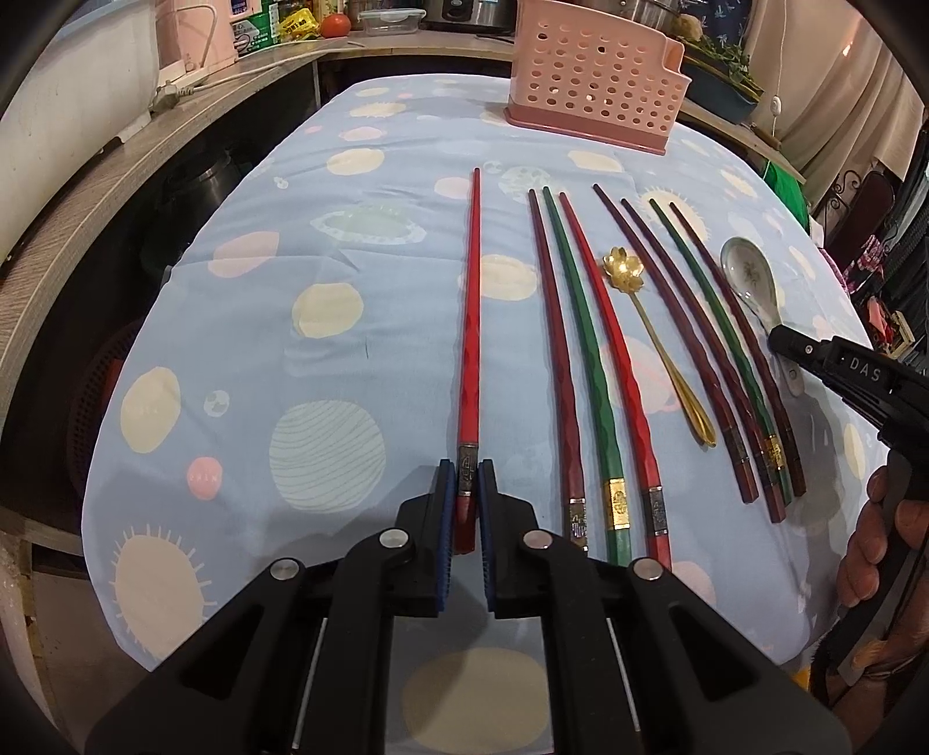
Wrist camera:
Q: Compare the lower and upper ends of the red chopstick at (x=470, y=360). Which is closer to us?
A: lower
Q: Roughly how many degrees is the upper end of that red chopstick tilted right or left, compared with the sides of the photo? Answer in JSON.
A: {"direction": "right", "degrees": 2}
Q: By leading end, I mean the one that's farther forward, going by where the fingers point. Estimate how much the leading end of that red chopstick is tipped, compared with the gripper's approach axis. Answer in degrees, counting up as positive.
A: 45
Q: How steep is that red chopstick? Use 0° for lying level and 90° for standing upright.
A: 0°
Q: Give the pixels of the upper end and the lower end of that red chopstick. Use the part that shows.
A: (x=476, y=168) and (x=463, y=553)
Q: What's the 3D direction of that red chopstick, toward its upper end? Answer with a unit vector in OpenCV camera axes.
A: x=0.04, y=-0.87, z=0.49
